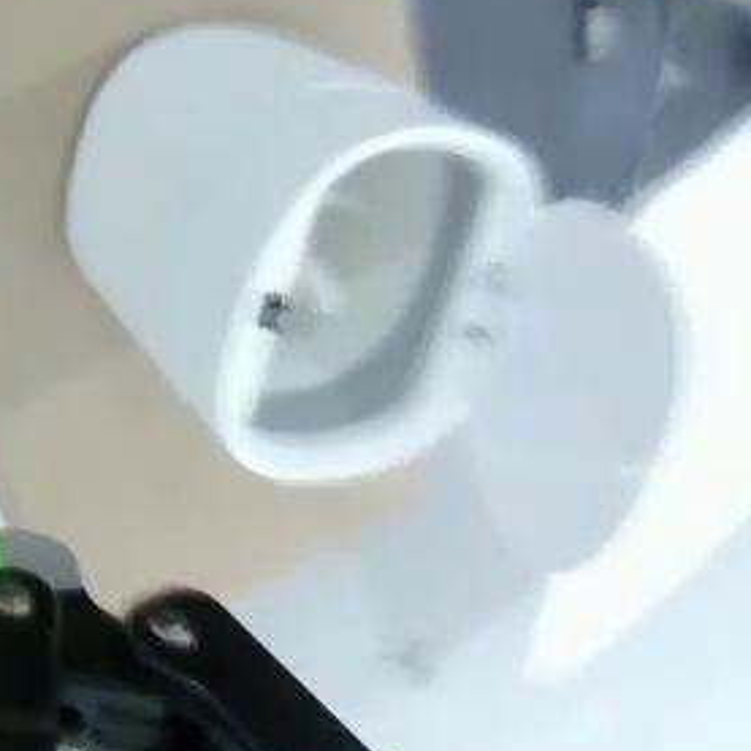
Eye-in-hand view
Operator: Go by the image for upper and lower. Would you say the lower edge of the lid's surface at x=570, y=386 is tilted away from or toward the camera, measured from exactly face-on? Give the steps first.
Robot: Normal (right, down, forward): [-0.86, -0.18, -0.47]
Result: Toward.
